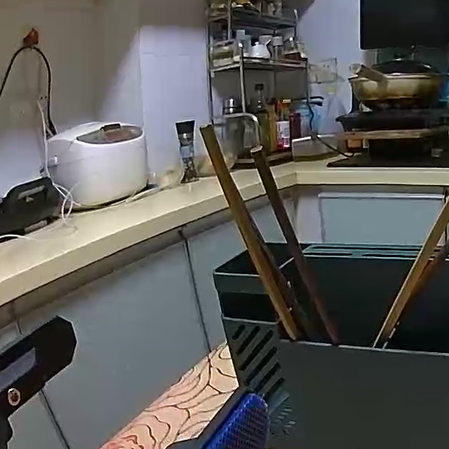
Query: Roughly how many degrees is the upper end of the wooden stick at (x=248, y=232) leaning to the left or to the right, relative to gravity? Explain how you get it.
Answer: Ends: upper (x=204, y=124); lower (x=299, y=338)
Axis, lower to upper (right, down, forward): [-0.40, -0.82, -0.42]
Up: [-0.15, -0.97, -0.20]
Result: 15 degrees left.
